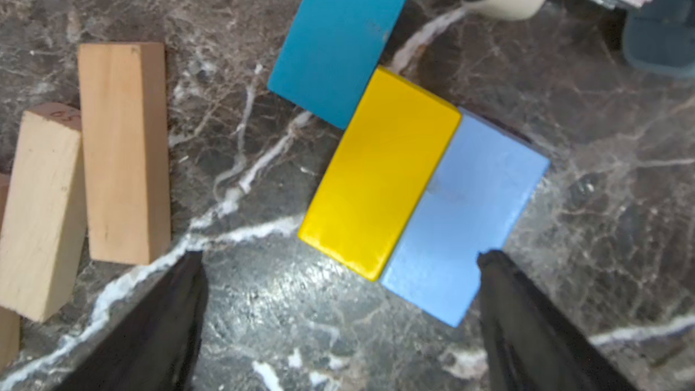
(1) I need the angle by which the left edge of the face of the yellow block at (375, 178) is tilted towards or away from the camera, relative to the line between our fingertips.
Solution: Away from the camera by 7°
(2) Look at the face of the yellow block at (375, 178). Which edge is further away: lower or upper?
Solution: The lower edge
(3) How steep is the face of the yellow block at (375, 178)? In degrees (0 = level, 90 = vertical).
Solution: 0°
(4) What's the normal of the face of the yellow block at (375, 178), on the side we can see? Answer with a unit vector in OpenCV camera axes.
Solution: [-0.11, 0.40, -0.91]
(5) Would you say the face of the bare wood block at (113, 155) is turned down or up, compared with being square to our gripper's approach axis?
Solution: Up
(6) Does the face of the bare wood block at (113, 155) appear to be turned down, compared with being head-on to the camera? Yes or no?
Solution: Yes
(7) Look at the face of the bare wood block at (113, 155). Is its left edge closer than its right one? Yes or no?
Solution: No
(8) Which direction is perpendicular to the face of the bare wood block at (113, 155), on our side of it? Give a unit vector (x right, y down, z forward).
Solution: [-0.11, 0.40, -0.91]
